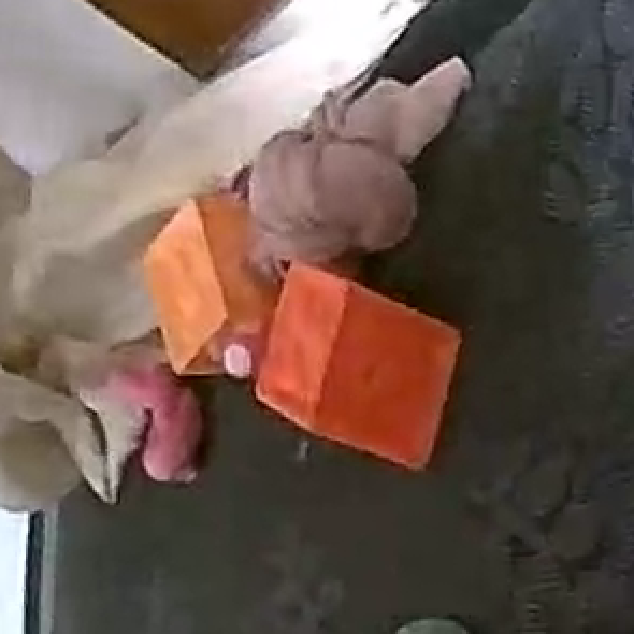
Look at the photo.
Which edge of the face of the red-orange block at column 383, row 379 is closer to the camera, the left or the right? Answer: left
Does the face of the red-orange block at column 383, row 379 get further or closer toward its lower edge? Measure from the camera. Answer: further
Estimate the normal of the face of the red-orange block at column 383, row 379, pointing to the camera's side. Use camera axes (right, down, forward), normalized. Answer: [0.35, 0.19, -0.91]
